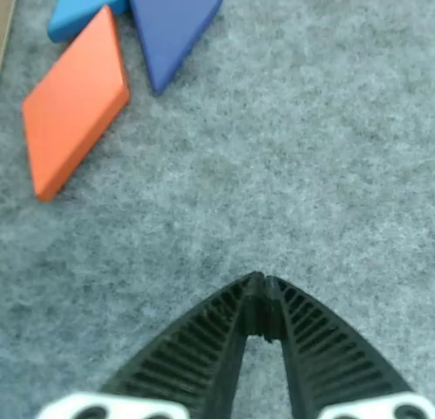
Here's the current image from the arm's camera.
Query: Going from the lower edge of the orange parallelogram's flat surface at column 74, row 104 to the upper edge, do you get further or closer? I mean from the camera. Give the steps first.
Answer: Normal (right, down, forward): (-0.10, -0.20, -0.98)
Result: Further
